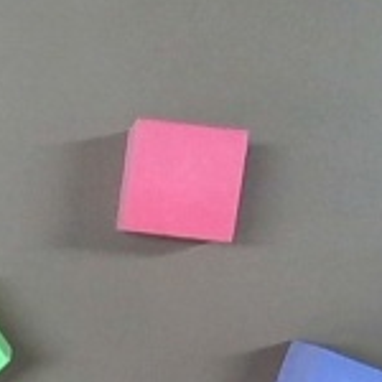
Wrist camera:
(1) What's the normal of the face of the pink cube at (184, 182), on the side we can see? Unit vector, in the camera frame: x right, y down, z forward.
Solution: [0.13, -0.06, -0.99]
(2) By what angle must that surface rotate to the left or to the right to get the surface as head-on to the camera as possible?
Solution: turn it 7° left
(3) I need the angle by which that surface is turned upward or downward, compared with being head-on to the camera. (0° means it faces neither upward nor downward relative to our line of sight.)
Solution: 4° up
